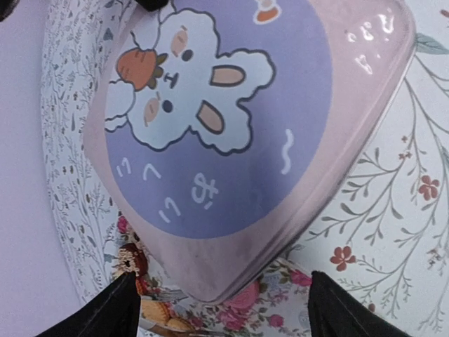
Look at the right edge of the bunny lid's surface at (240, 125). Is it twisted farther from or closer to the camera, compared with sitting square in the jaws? Closer
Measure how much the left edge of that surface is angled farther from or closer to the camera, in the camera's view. 29° farther
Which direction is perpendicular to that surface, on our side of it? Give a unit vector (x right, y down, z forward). [-0.54, 0.04, -0.84]
